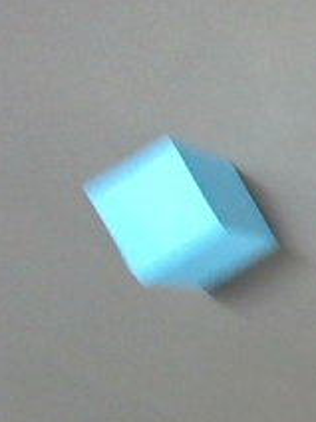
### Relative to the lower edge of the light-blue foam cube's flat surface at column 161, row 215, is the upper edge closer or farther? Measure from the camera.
Farther

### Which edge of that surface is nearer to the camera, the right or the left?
The right edge

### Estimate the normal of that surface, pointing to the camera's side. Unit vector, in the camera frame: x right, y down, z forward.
x=-0.55, y=-0.13, z=-0.83

